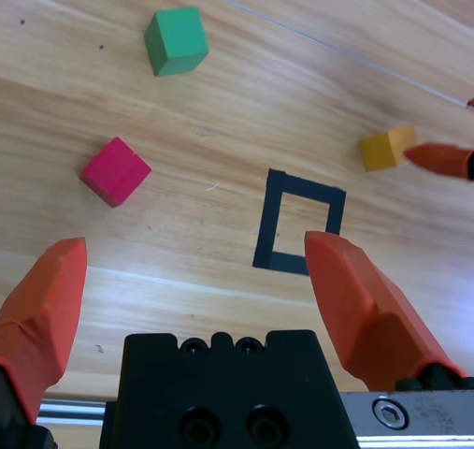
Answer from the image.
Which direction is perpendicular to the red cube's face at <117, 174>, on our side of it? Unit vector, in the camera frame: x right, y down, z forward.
[0.38, 0.02, -0.92]
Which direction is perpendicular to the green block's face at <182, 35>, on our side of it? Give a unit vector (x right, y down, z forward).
[0.45, -0.02, -0.89]
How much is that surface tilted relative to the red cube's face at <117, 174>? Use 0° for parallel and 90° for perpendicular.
5°
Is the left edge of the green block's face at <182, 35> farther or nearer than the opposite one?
nearer
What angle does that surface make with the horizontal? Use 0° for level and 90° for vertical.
1°
